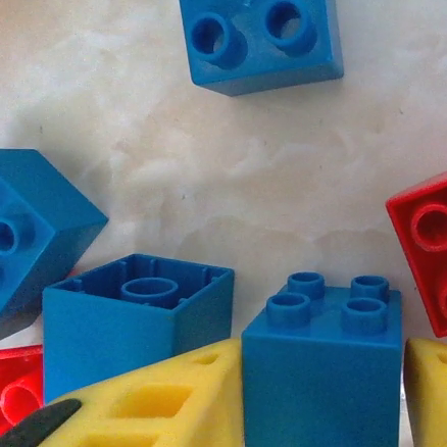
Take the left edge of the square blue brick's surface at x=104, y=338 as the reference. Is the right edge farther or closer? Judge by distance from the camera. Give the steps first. Normal (right, down, forward): (-0.41, 0.13, -0.90)
Result: closer
